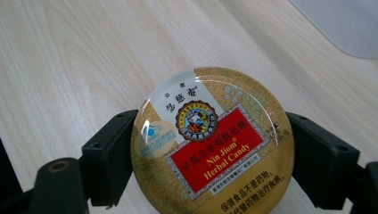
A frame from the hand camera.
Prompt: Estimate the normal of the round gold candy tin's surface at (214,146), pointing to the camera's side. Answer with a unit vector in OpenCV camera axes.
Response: x=0.00, y=-0.24, z=-0.97

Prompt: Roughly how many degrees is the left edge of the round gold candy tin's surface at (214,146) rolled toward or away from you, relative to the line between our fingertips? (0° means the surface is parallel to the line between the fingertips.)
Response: 1° away from me.

